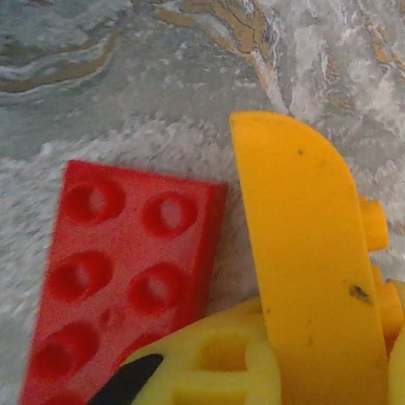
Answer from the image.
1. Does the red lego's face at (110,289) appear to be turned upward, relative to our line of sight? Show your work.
Normal (right, down, forward): [-0.24, 0.11, -0.96]
Result: No
